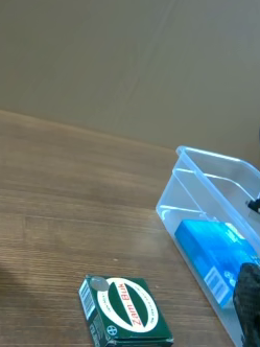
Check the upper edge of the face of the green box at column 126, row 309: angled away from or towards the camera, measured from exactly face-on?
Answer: Away
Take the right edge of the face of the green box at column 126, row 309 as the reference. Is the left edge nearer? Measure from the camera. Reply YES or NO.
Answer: YES
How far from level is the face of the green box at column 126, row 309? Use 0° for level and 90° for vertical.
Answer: 2 degrees
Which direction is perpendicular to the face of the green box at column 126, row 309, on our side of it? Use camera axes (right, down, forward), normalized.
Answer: x=0.37, y=-0.83, z=-0.41
